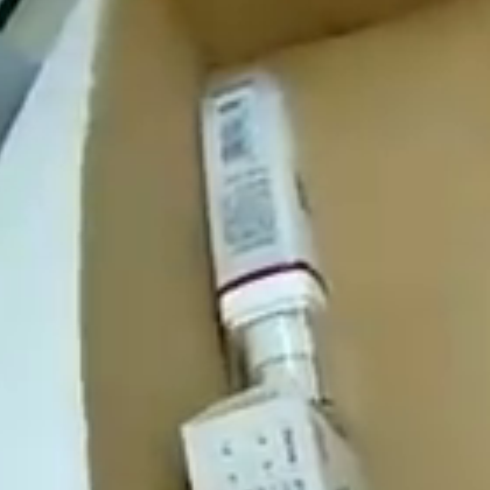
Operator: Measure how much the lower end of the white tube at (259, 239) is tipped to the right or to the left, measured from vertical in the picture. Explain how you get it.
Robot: Ends: lower (287, 403); upper (240, 75)
Result: to the right by 8 degrees
